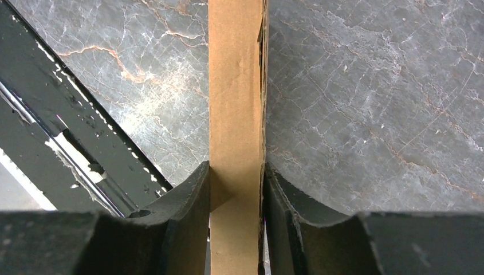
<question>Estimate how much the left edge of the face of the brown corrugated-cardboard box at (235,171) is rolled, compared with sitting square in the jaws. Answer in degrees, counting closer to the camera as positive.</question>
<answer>-7</answer>
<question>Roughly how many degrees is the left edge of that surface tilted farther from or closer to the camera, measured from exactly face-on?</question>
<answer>Farther by 8°</answer>
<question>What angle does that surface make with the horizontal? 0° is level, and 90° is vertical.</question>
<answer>5°</answer>
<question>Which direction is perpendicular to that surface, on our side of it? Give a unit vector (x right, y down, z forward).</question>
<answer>[-0.11, 0.04, -0.99]</answer>
